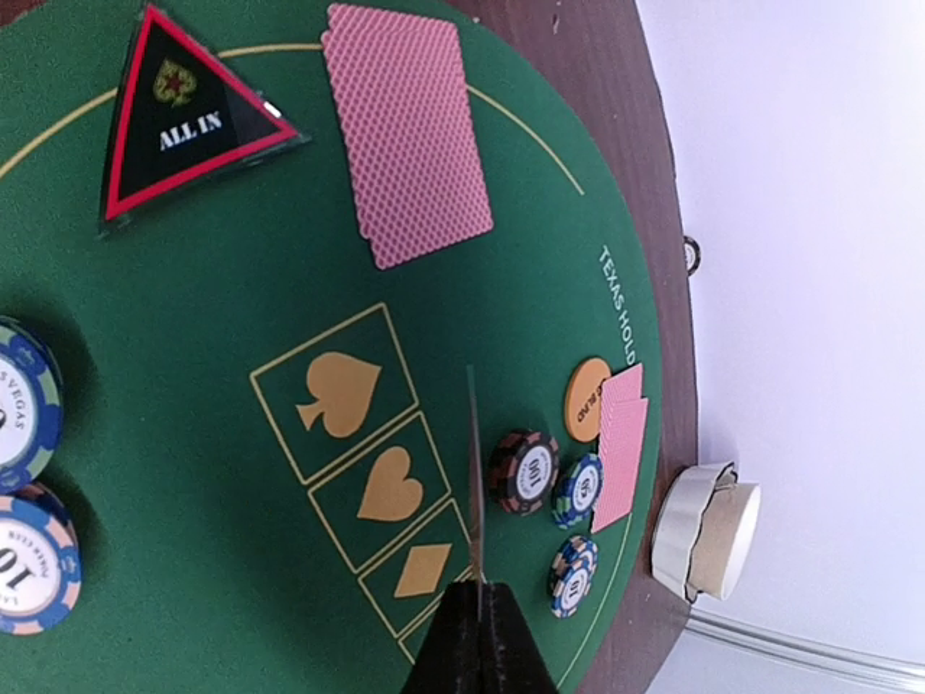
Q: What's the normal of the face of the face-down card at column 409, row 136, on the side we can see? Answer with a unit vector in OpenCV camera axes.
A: (0.71, 0.09, -0.70)
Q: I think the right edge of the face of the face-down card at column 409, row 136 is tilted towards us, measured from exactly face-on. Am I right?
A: No.
